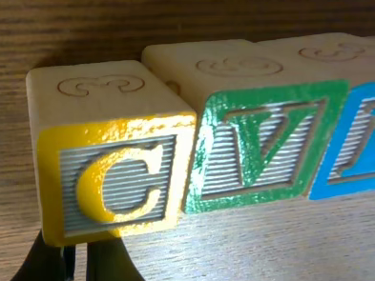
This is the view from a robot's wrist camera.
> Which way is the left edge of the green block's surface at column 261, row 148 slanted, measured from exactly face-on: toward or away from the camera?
toward
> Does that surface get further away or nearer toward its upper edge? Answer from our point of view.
nearer
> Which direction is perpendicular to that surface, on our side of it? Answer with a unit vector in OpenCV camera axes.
x=0.45, y=0.49, z=-0.75
